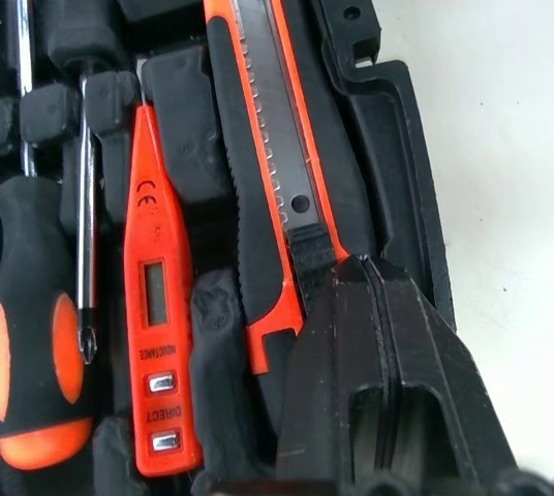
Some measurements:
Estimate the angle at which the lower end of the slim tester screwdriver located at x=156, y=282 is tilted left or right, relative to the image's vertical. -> Right by 3 degrees
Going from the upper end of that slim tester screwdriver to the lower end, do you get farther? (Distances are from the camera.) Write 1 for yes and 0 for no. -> 0
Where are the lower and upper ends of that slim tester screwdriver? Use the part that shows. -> x=167, y=475 and x=147, y=97
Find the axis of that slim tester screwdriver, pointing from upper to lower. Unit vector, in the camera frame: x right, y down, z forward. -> (0.13, 0.95, -0.30)
